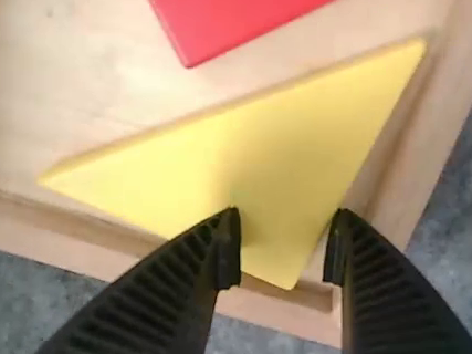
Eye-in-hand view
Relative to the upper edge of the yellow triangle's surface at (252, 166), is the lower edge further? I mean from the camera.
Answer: yes
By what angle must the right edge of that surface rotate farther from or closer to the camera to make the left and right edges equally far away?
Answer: turn it 4 degrees farther from the camera
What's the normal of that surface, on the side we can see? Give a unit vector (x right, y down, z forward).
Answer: [-0.10, 0.39, -0.92]
